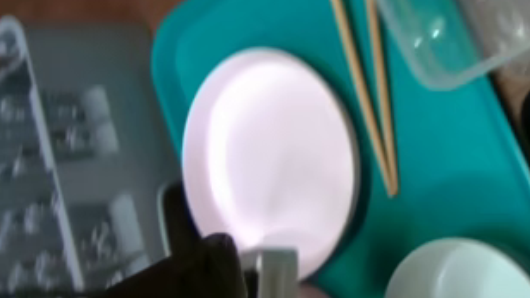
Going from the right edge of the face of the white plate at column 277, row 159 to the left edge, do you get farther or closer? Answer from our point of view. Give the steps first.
Normal (right, down, forward): (-0.73, 0.12, -0.68)
Result: farther

